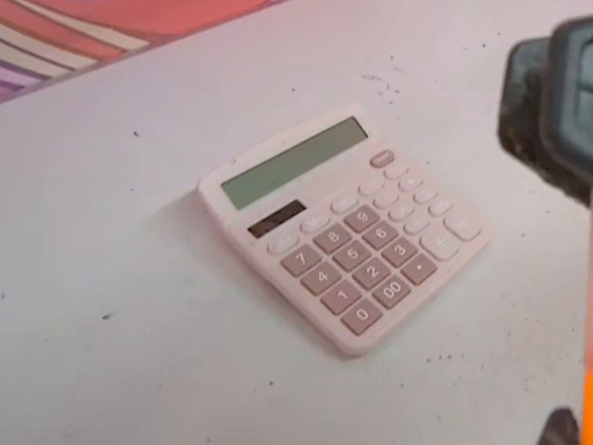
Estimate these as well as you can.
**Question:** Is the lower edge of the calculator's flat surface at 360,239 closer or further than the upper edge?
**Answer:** closer

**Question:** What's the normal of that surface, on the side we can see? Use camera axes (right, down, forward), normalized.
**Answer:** [-0.02, -0.64, -0.77]

